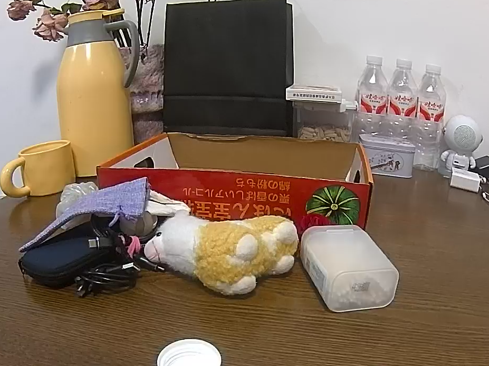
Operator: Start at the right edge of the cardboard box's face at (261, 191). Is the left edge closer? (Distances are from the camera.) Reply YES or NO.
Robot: NO
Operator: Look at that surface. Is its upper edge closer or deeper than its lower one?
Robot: Closer.
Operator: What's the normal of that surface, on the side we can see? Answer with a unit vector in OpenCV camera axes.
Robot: (-0.21, 0.31, -0.93)
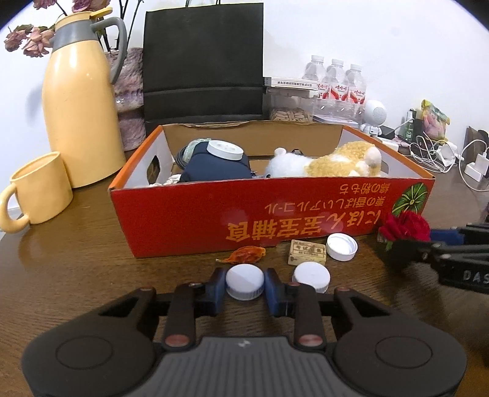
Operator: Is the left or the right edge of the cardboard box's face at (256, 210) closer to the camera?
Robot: Left.
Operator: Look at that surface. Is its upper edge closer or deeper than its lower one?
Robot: Closer.
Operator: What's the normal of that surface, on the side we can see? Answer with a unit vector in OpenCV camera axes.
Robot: (0.15, 0.54, -0.83)
